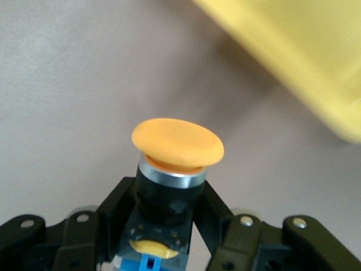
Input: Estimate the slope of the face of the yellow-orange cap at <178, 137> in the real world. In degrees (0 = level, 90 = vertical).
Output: 87°
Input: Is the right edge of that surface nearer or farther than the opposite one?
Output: farther
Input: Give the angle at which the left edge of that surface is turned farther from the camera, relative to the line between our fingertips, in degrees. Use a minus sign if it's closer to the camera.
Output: -10
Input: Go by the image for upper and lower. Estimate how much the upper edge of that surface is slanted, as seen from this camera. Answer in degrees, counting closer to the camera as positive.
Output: -63
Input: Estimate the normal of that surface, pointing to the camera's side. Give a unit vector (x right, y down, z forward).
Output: [0.16, -0.88, -0.45]
